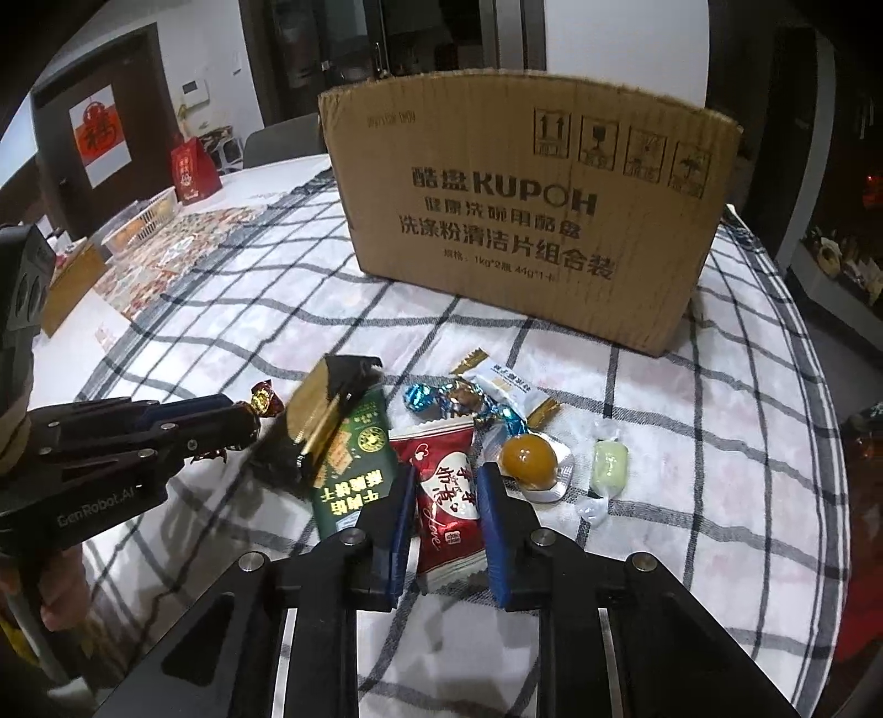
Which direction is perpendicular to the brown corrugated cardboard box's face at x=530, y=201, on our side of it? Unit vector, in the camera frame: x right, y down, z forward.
x=-0.47, y=0.71, z=-0.53
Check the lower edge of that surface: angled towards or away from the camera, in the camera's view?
away
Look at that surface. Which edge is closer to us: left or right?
the right edge
